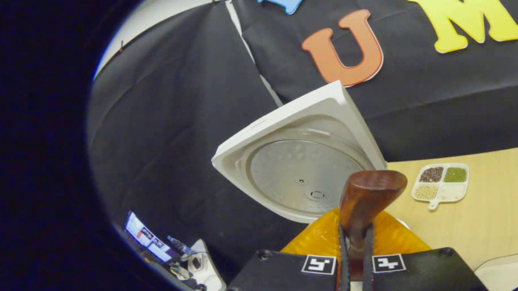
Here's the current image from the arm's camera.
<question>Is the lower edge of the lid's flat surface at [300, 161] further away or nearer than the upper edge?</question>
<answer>Further away</answer>
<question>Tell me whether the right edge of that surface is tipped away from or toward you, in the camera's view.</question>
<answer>Toward</answer>
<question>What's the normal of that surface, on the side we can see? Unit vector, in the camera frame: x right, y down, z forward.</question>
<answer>[-0.37, 0.62, -0.69]</answer>
